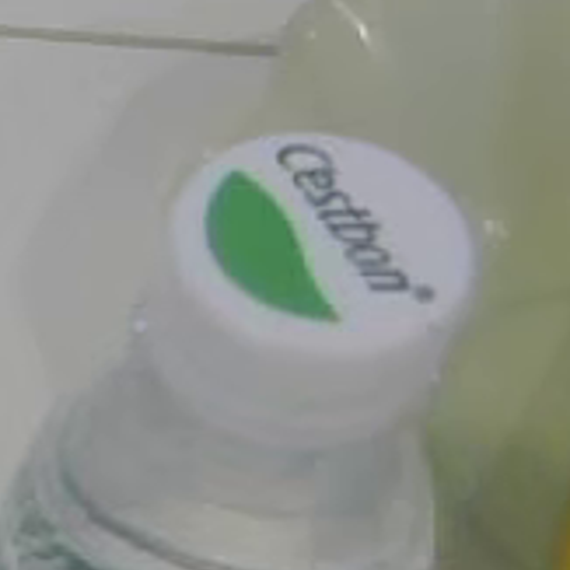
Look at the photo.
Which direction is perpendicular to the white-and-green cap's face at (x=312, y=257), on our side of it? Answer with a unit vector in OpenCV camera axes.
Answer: (0.17, -0.64, -0.75)
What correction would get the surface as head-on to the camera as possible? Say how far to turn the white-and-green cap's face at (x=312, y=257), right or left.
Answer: turn it left by 14 degrees
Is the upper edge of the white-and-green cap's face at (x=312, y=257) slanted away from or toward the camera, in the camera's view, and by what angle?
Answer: away by 42 degrees
